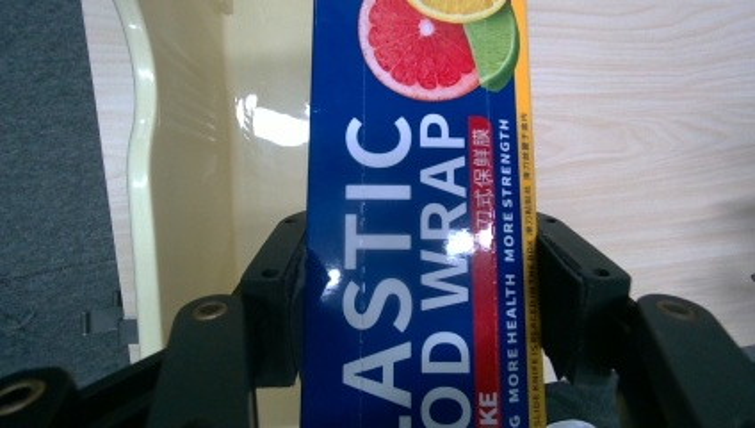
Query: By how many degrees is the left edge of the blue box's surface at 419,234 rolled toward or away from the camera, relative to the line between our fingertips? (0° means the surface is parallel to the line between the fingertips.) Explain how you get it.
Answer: Normal (right, down, forward): x=0.04, y=-0.14, z=-0.99
Line between the fingertips: x=1.00, y=0.00, z=0.00
Result: Toward the camera by 2°.
